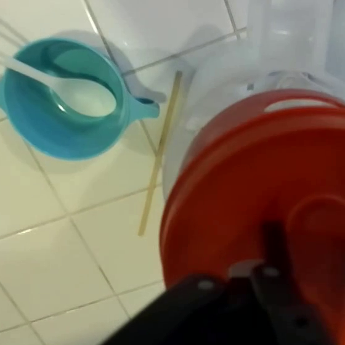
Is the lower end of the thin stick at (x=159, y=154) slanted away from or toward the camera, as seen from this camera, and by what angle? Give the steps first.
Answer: Ends: lower (x=140, y=235); upper (x=179, y=71)
Axis, upper to lower (right, down, forward): [-0.23, 0.88, 0.41]
Result: 23° away from the camera
